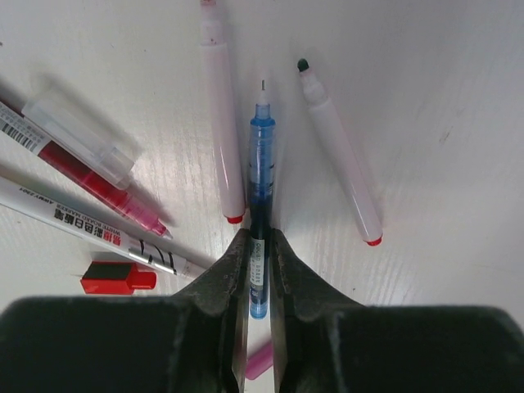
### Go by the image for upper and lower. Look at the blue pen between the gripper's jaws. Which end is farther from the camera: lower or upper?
the lower end

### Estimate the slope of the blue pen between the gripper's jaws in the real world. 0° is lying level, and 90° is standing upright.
2°

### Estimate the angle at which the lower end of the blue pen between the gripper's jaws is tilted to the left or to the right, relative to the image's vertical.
to the left by 1°

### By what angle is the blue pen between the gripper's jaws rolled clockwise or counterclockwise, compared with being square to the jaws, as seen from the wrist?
clockwise by 1°

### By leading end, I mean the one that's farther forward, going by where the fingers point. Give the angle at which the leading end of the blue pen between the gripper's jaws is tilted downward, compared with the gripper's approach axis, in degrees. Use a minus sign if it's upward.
-72

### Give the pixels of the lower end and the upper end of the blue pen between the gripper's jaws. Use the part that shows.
(259, 318) and (262, 80)

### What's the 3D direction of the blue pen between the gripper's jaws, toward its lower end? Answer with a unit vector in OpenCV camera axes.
(-0.01, 0.84, 0.54)

